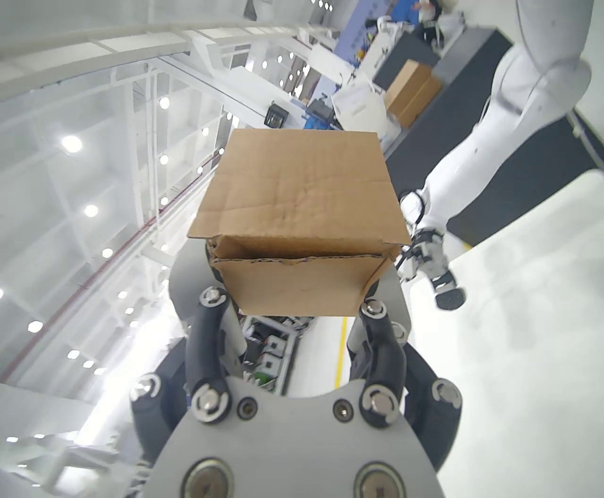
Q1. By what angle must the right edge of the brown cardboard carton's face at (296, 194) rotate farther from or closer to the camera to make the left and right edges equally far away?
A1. Turn it farther from the camera by 2°.

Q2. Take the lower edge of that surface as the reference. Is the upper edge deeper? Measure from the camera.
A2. Yes.

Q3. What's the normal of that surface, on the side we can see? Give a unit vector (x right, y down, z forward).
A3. x=-0.01, y=-0.55, z=-0.83

